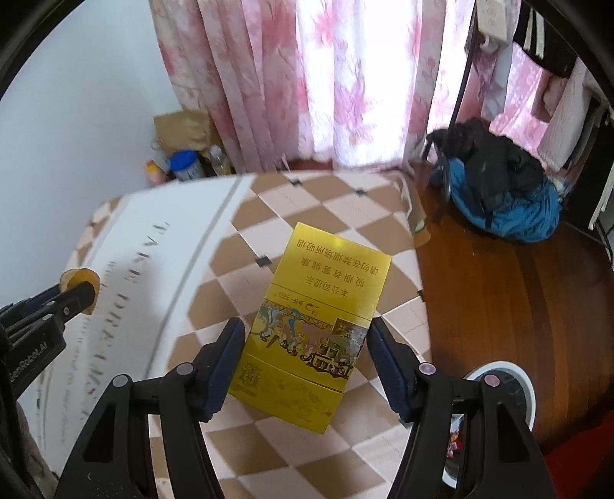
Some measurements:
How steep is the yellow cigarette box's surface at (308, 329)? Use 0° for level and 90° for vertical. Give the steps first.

Normal (right, down, forward): (-0.14, -0.37, -0.92)
Up: (-0.08, -0.55, -0.83)
Result: 12°

